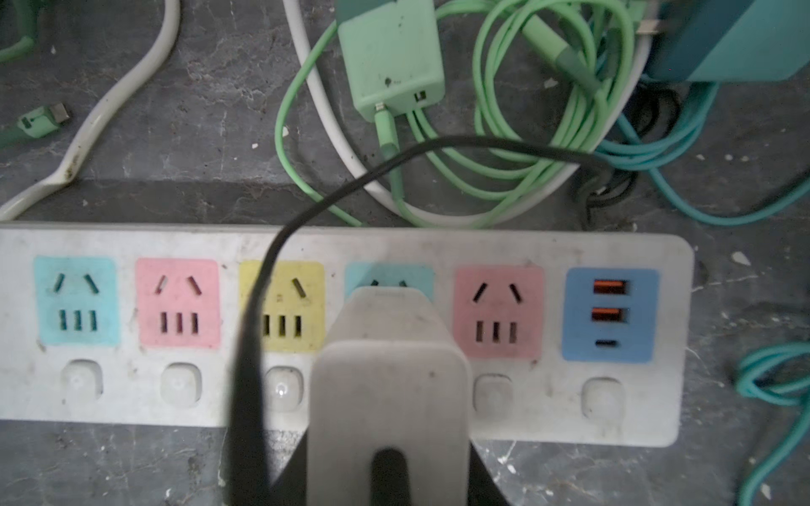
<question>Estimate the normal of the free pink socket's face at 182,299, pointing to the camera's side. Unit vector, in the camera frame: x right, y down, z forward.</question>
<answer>(0.03, 0.08, -1.00)</answer>
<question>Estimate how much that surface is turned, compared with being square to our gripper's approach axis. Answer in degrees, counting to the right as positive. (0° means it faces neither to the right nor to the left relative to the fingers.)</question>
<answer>-3</answer>
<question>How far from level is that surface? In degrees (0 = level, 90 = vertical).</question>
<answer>5°</answer>
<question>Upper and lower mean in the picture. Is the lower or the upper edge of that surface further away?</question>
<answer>lower</answer>
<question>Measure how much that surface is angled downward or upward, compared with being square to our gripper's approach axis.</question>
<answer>up by 22°</answer>
